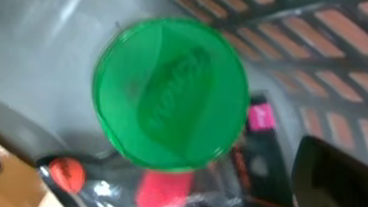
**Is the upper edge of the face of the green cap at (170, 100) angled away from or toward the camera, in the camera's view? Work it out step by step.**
Normal (right, down, forward): (0.17, 0.17, -0.97)
Result: Toward the camera

